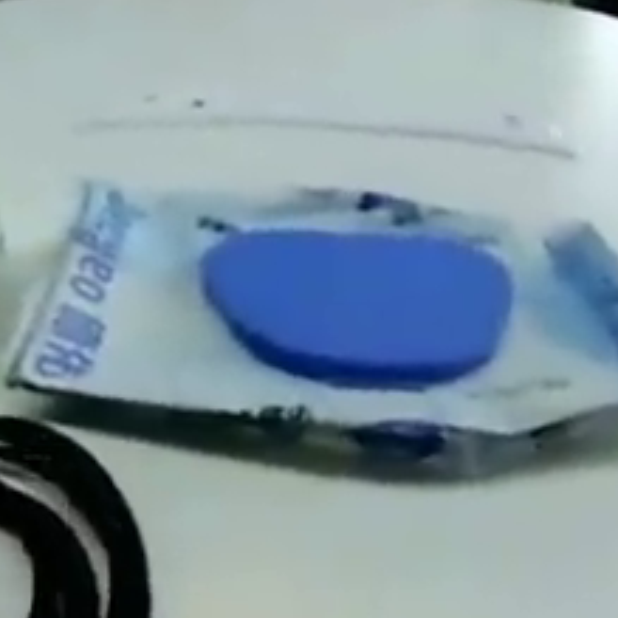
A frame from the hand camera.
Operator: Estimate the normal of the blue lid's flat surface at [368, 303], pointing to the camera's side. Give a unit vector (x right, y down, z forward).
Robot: (0.06, -0.78, -0.63)
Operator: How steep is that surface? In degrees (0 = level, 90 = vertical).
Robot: 1 degree
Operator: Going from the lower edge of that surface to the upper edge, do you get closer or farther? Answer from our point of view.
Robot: Farther
